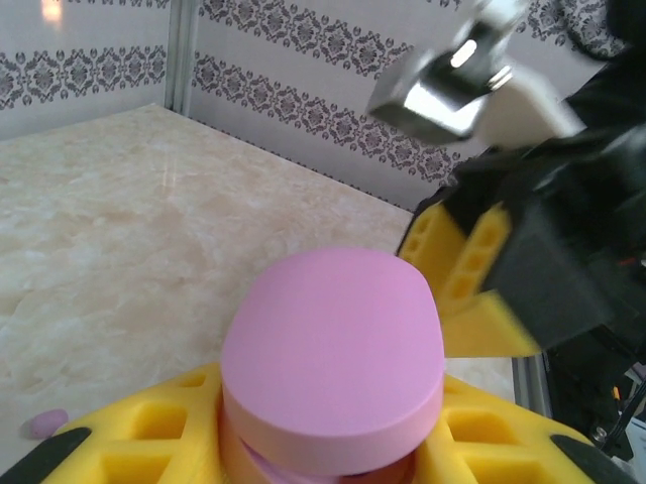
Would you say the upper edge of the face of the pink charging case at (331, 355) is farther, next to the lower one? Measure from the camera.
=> yes
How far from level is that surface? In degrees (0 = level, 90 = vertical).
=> 16 degrees
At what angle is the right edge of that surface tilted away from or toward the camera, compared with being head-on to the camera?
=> away from the camera by 1 degree
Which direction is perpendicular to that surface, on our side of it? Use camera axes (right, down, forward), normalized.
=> (0.00, -0.84, -0.55)
